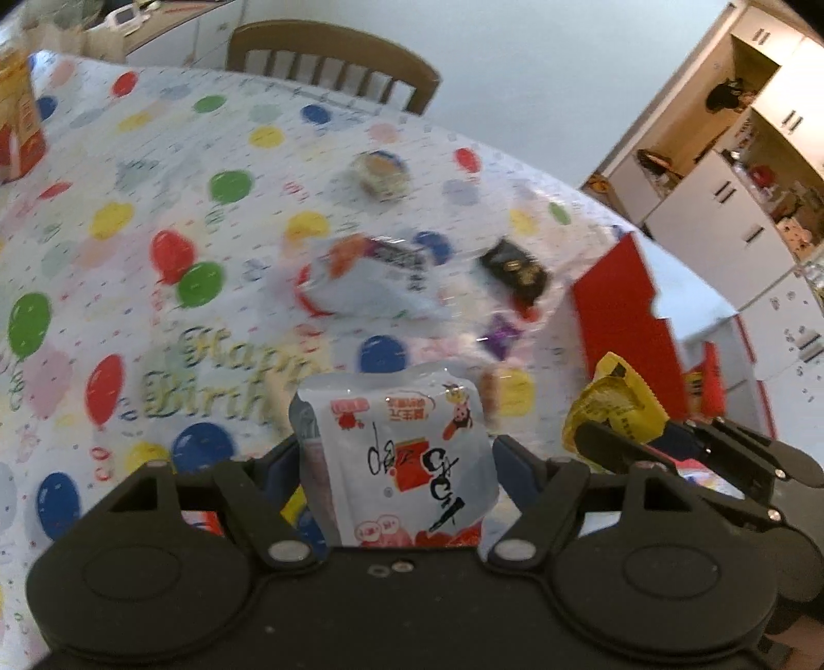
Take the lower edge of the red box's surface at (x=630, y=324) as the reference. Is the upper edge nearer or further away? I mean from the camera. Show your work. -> Normal (right, down, forward): [-0.92, -0.26, -0.28]
Result: further away
